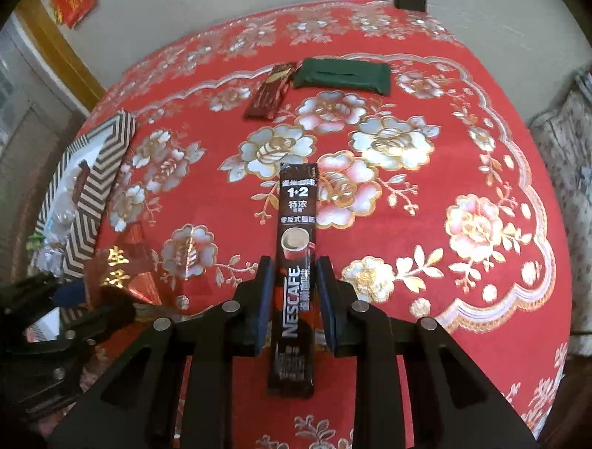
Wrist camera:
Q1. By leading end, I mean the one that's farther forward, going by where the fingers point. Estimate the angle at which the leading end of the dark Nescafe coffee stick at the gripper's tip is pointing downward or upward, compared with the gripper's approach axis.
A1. 51 deg up

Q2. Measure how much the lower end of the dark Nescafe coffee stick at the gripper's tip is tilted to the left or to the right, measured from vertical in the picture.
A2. 2 deg left

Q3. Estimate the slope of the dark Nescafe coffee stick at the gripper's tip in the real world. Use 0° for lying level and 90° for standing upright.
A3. 1 deg

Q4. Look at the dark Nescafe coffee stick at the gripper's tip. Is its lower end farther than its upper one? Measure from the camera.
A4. no

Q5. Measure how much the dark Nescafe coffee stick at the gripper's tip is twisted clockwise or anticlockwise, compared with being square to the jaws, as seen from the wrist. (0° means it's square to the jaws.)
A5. 2 deg clockwise

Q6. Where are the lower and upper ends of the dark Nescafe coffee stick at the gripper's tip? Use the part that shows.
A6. <290, 397> and <298, 163>

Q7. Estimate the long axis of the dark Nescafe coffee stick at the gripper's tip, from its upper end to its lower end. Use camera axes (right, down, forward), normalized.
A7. [-0.03, 0.93, -0.36]

